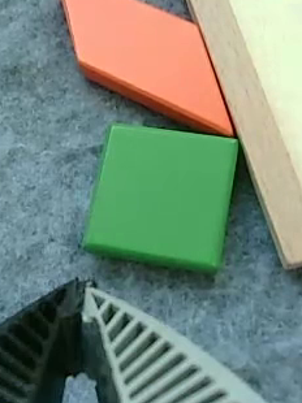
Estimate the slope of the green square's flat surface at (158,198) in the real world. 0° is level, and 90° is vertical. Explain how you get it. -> Normal (right, down, forward): x=-0.09, y=-0.29, z=-0.95
Up: x=-0.11, y=-0.28, z=-0.95
Result: 1°
